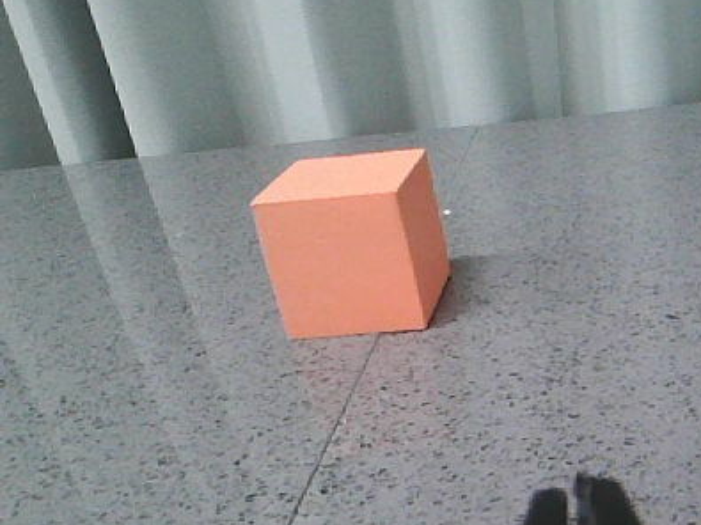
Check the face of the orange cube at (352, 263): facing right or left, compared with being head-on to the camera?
Left.
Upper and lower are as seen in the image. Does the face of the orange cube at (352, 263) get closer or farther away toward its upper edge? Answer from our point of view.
Closer.
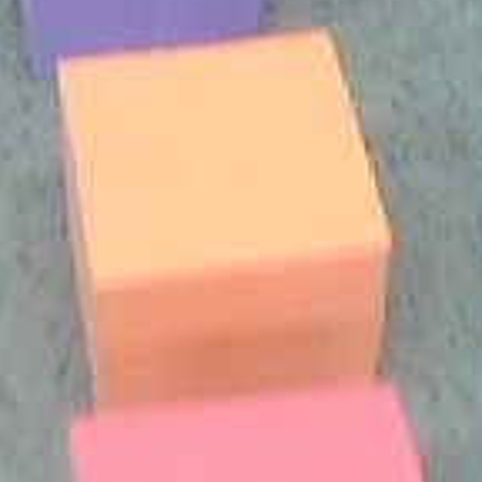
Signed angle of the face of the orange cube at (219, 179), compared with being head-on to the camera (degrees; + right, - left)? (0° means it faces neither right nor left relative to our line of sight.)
1
